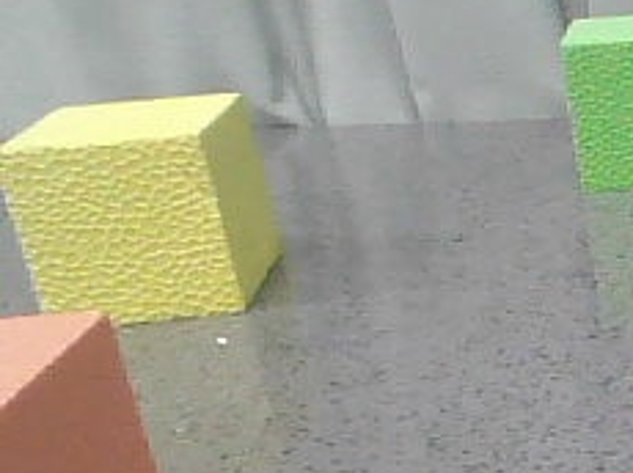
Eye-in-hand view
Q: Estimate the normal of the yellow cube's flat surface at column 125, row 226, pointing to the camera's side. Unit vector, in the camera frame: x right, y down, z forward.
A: (-0.12, 0.32, -0.94)
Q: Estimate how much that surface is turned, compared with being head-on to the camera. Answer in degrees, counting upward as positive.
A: -19
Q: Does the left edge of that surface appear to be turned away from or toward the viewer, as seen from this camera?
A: Away from the viewer
